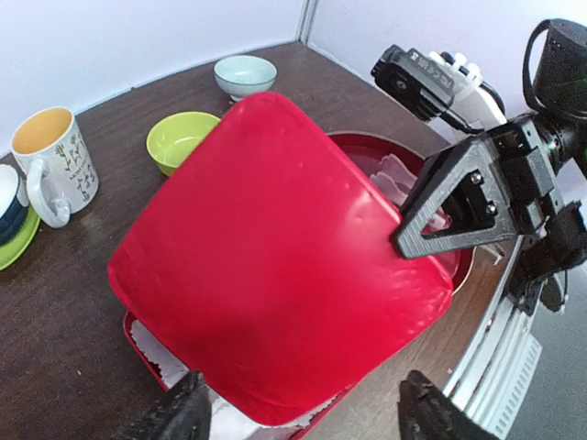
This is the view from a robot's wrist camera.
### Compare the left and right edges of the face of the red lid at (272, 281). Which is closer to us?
right

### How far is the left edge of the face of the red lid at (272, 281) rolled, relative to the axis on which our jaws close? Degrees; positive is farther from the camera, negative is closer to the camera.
6

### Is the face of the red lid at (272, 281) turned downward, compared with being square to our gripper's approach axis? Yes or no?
no

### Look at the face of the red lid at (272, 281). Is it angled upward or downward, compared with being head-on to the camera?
down

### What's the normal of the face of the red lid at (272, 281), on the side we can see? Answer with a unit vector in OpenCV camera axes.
x=-0.14, y=0.19, z=-0.97

